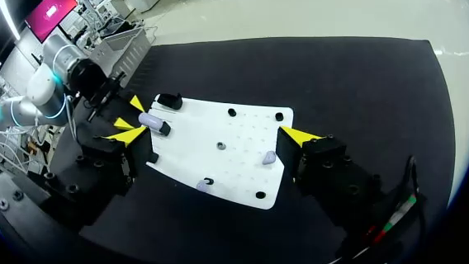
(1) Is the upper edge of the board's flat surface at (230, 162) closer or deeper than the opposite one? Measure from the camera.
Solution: Deeper
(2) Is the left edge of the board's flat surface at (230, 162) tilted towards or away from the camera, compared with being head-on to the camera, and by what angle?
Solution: Away from the camera by 18 degrees
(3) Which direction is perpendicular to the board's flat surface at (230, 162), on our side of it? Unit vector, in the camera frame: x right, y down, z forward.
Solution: [-0.30, -0.35, -0.89]
